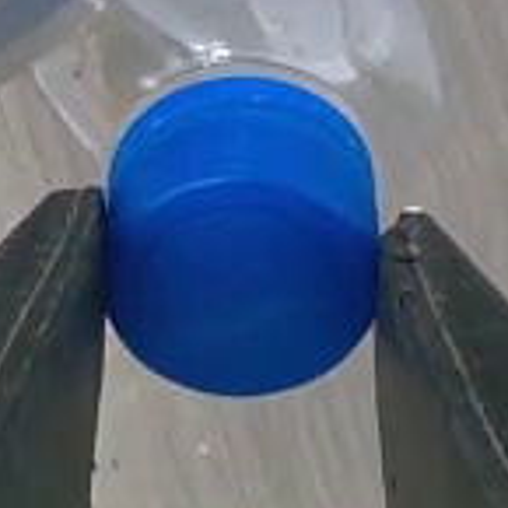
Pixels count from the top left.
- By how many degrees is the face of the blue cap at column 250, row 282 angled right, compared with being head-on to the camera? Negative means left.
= 3
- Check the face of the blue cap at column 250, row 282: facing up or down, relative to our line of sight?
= down
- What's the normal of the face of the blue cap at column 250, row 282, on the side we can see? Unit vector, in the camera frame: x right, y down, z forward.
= x=0.04, y=0.56, z=-0.82
